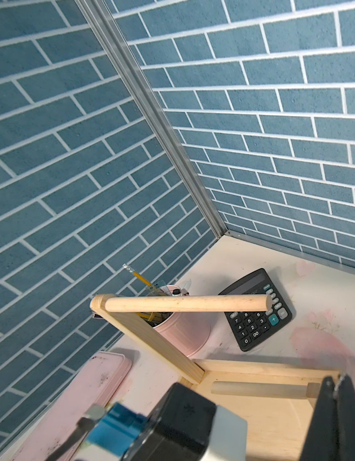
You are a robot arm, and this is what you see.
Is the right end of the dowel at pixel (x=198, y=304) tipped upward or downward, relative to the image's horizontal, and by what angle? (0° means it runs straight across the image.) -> up by 1 degree
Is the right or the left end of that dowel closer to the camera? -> right
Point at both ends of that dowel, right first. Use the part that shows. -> (x=271, y=303) and (x=104, y=305)
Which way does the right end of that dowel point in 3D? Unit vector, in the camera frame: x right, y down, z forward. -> (0.76, -0.06, -0.65)
